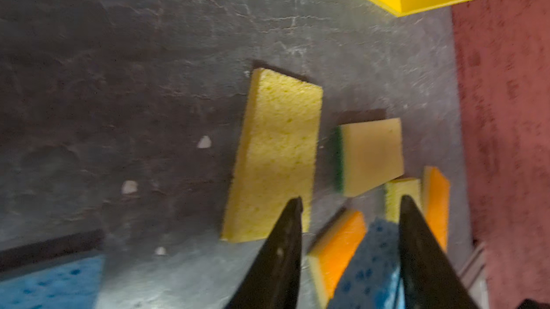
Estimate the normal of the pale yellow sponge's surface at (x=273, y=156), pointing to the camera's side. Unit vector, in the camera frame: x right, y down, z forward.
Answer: x=0.62, y=0.06, z=-0.78
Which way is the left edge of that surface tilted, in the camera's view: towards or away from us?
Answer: Towards
